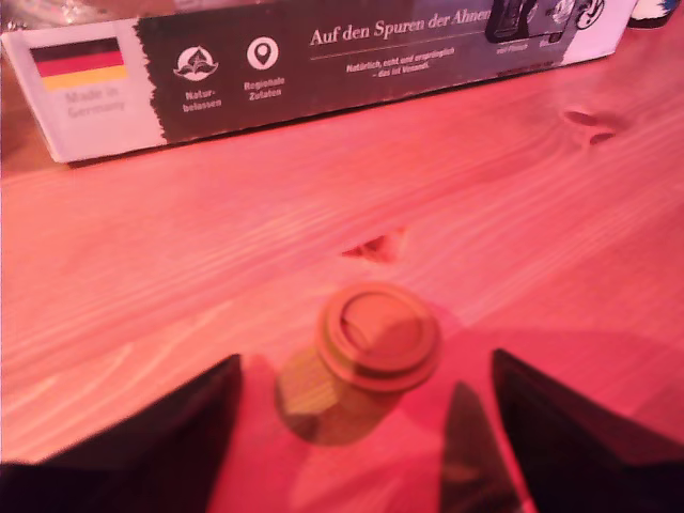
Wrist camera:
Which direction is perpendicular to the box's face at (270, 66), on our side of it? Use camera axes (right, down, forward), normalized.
x=0.44, y=0.70, z=-0.56
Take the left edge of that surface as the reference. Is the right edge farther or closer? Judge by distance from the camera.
farther
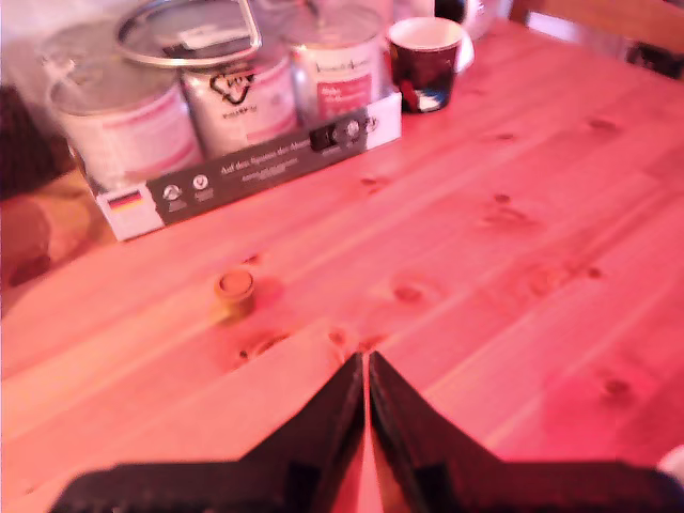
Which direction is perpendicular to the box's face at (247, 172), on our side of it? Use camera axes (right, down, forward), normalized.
x=0.49, y=0.62, z=-0.61
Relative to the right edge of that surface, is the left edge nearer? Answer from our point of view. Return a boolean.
true
